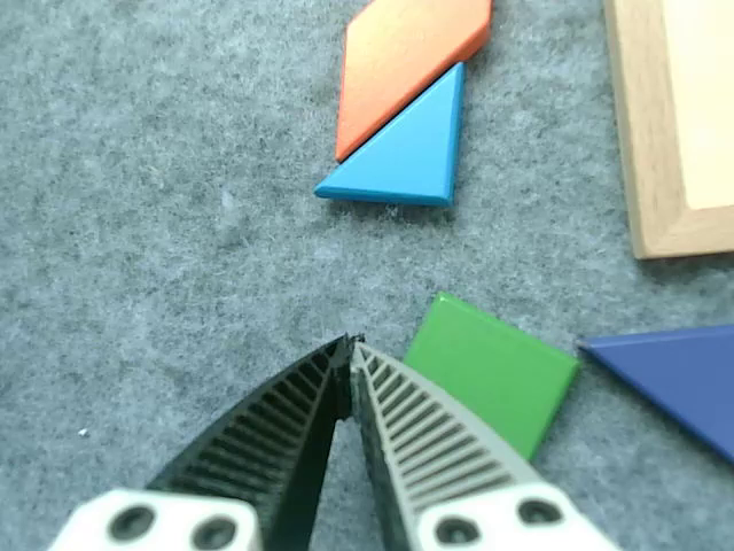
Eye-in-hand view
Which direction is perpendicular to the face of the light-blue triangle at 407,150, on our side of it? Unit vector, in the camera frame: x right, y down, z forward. [-0.19, -0.10, -0.98]
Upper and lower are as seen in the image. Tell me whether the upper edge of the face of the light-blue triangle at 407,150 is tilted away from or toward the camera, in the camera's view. Away from the camera.
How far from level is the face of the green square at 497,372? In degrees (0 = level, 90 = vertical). 2 degrees.
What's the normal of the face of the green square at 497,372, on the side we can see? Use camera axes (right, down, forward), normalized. [-0.20, -0.07, -0.98]
